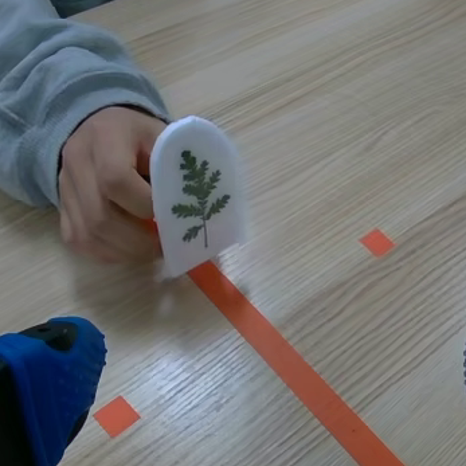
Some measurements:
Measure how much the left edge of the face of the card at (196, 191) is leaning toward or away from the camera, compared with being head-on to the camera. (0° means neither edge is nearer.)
toward by 37 deg

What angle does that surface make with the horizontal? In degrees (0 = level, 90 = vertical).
77 deg

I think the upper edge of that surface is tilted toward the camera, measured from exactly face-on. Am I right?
yep

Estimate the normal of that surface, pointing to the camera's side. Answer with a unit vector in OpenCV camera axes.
[0.60, 0.44, -0.66]

